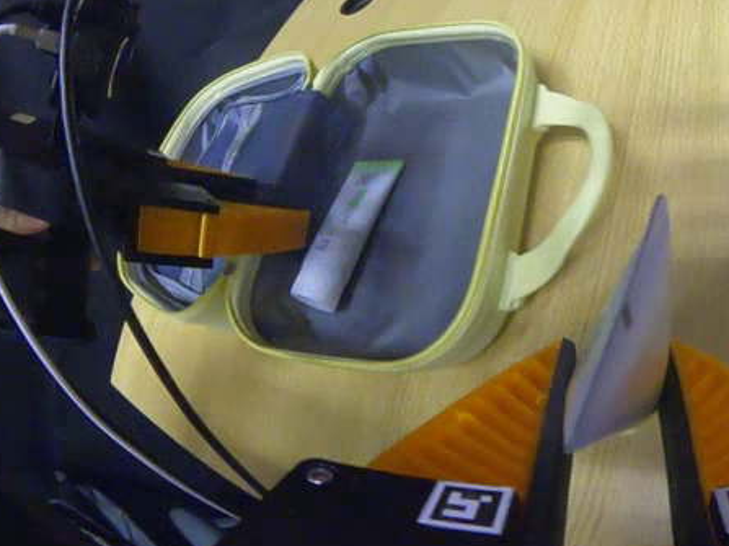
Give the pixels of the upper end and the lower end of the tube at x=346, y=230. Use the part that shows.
x=386, y=154 and x=309, y=306

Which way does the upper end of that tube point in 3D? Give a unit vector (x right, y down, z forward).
[0.40, -0.91, 0.10]

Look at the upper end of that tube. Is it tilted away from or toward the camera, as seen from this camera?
away

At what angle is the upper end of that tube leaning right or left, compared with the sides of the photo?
27° right

